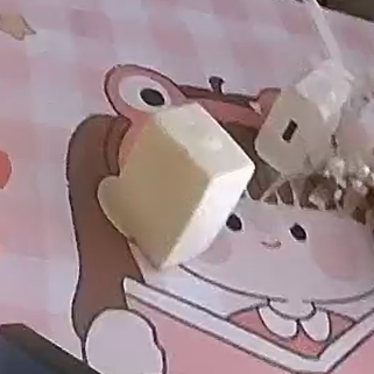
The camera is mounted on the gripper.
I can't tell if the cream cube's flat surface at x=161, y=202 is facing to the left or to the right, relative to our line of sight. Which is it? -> to the left
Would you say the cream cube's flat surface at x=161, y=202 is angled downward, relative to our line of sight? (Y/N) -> Y
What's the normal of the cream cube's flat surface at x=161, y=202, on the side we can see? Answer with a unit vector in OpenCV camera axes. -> x=-0.63, y=0.24, z=-0.74
